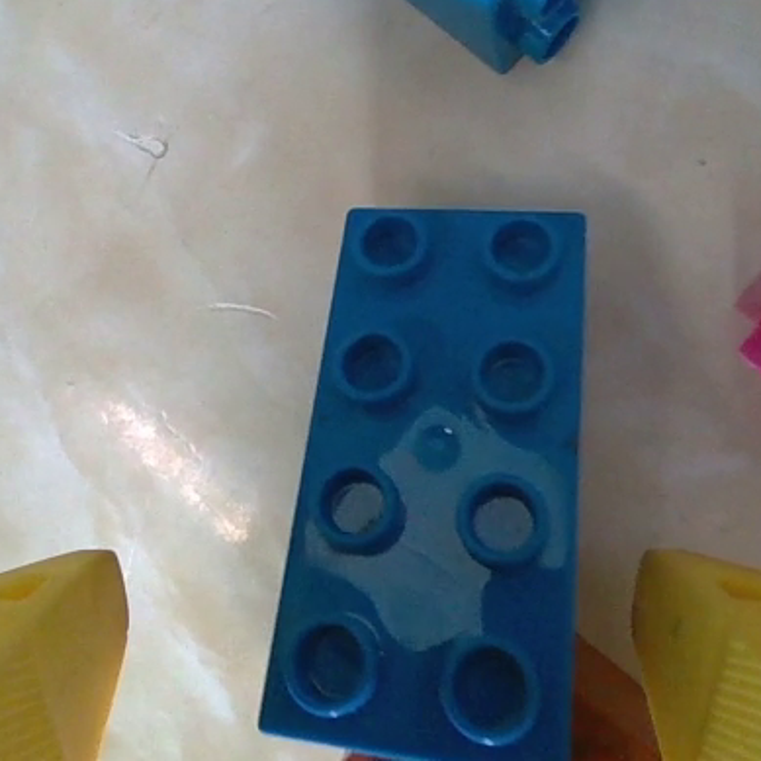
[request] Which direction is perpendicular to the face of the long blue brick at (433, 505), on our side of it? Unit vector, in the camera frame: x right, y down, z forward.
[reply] [-0.13, -0.35, -0.93]
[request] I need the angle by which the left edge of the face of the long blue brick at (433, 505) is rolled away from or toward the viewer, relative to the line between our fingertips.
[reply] 8° away from the viewer
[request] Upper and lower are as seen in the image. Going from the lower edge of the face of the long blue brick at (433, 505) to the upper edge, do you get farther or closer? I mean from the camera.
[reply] farther
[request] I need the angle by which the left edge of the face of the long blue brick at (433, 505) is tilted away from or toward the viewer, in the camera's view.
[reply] 4° away from the viewer
